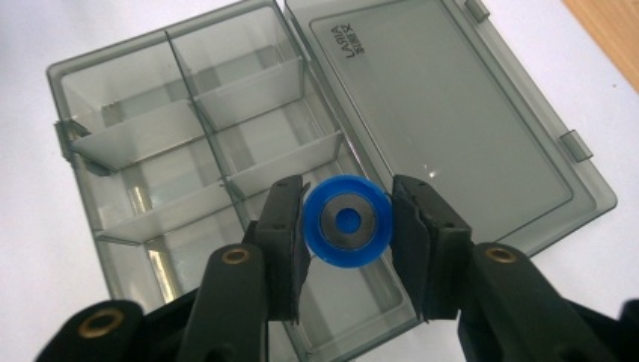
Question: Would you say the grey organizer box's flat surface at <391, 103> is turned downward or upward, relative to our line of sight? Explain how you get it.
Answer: Normal (right, down, forward): x=0.02, y=-0.26, z=-0.96
Result: up

